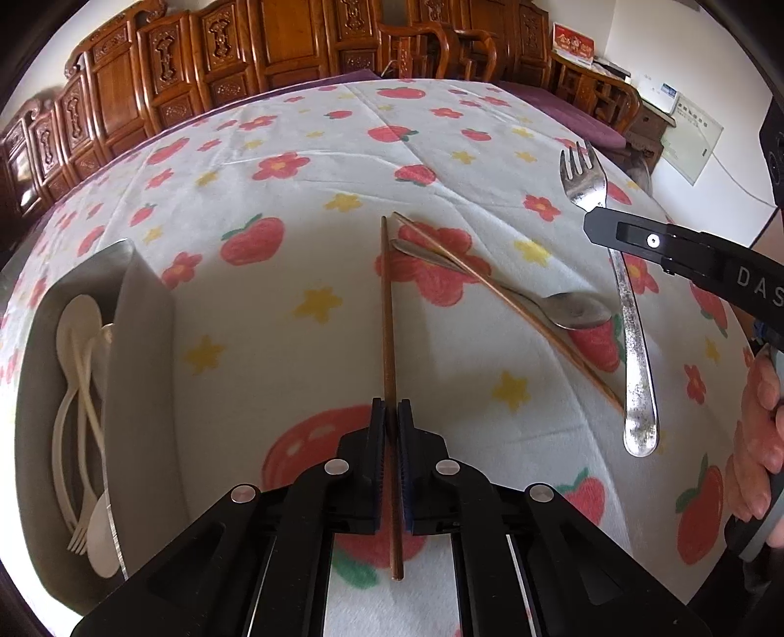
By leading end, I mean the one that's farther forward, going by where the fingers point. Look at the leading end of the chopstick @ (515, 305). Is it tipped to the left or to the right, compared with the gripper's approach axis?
left
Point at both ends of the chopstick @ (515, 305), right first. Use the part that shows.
(625, 410) and (392, 213)
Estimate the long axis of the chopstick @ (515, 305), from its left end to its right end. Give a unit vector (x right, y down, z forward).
[0.69, 0.63, -0.35]
